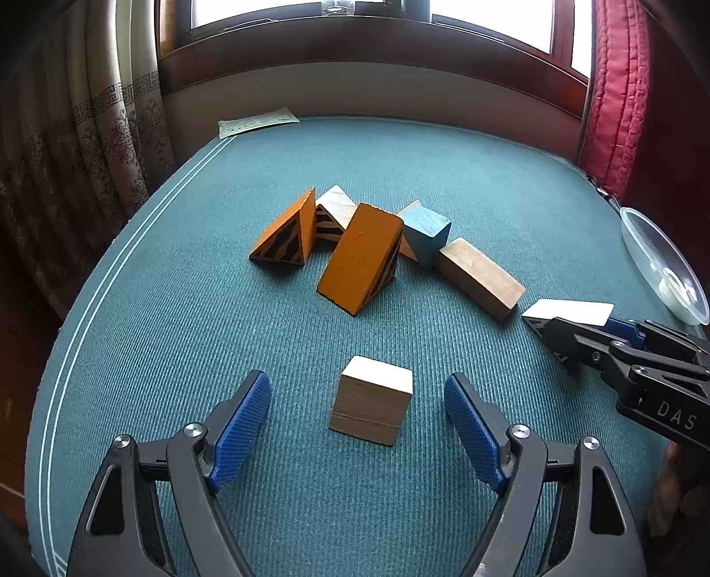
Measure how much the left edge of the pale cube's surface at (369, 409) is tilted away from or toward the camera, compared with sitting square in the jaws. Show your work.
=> Normal (right, down, forward): [-0.19, 0.07, -0.98]
Line between the fingertips: [1.00, 0.01, 0.01]
Result: away by 12 degrees
